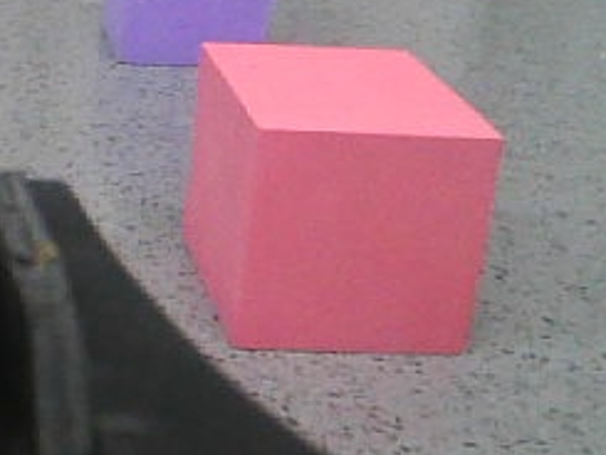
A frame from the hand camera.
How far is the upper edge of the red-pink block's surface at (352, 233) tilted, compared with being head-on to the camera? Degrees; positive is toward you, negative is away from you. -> 30
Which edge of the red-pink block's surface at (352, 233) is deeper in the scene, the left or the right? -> the right edge
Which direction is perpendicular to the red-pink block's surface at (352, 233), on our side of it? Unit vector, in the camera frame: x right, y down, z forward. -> [0.24, 0.48, -0.85]
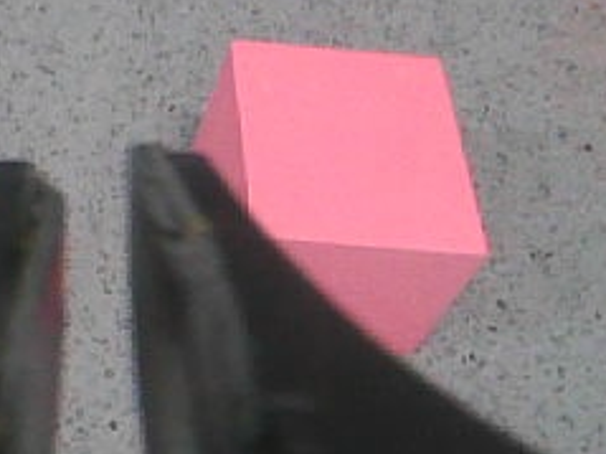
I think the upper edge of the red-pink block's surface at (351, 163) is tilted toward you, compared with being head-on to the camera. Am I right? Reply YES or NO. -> NO
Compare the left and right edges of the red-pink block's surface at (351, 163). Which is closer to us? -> the left edge
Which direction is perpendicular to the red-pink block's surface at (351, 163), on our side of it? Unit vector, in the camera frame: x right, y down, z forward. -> [0.26, -0.48, -0.84]
